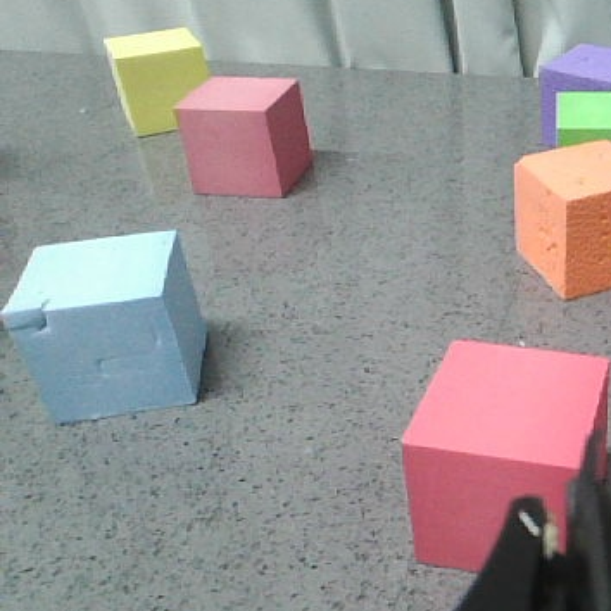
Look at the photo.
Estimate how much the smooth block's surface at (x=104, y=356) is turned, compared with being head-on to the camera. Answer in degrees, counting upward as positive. -36
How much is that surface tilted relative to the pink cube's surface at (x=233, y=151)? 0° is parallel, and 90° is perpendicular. 20 degrees.
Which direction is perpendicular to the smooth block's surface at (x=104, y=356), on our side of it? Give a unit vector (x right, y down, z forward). x=0.02, y=0.54, z=-0.84
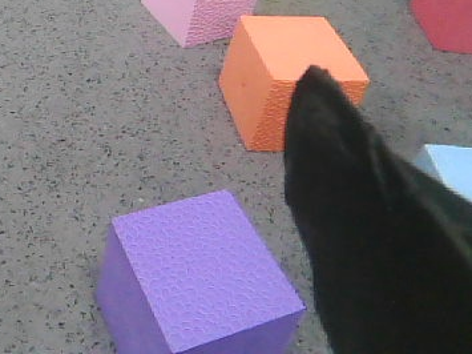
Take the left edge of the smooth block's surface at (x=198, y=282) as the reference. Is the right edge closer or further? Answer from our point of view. Further.
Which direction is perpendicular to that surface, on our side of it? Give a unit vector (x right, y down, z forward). x=0.24, y=-0.64, z=-0.73
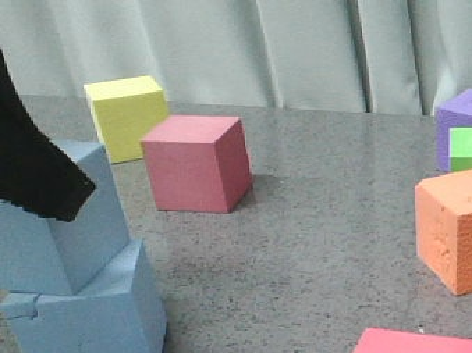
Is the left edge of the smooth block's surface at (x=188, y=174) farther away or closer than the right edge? Farther away.
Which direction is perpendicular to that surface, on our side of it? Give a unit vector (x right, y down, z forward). x=-0.34, y=0.41, z=-0.85
